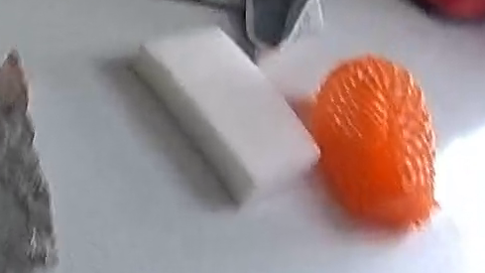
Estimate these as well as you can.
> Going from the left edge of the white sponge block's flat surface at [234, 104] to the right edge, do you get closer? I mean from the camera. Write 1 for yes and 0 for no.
0
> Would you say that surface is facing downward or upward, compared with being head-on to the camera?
Up
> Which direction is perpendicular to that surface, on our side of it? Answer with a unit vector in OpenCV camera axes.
[0.45, -0.61, -0.65]
